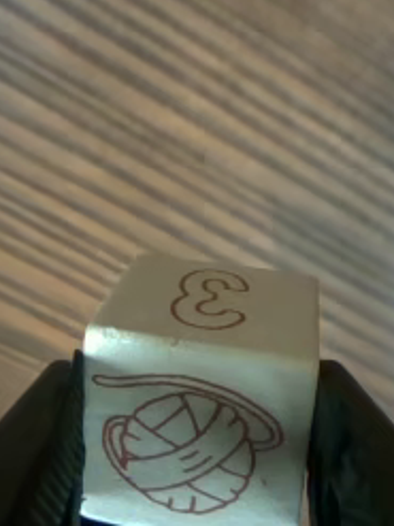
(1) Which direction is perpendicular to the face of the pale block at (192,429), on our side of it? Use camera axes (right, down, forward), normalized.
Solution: x=-0.15, y=0.38, z=-0.91
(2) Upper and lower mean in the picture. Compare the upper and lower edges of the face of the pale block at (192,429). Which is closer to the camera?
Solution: Upper
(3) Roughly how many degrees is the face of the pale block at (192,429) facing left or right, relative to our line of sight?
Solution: 11 degrees left
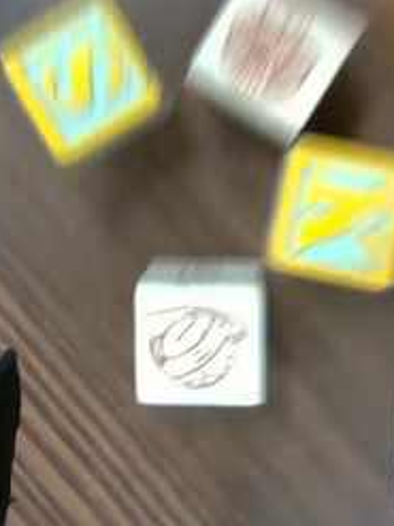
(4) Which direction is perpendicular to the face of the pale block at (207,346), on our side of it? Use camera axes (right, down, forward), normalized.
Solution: x=-0.05, y=0.24, z=-0.97
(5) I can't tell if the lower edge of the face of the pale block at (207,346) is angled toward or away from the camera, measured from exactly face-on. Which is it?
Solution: Away
